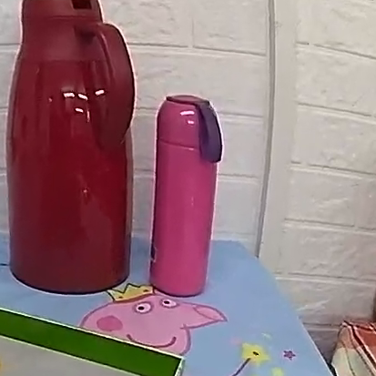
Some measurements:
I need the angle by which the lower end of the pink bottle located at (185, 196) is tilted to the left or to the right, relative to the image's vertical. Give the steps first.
Ends: lower (174, 297); upper (189, 95)
Result: Left by 4 degrees
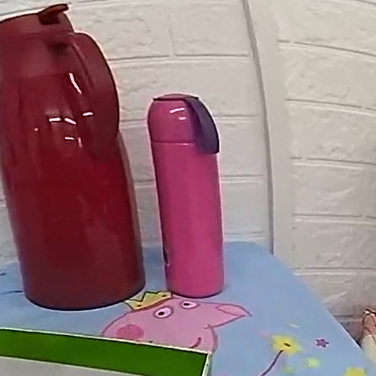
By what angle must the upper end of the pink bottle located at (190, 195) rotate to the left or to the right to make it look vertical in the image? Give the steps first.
Ends: upper (176, 94); lower (196, 296)
Result: Turn it right by 6 degrees
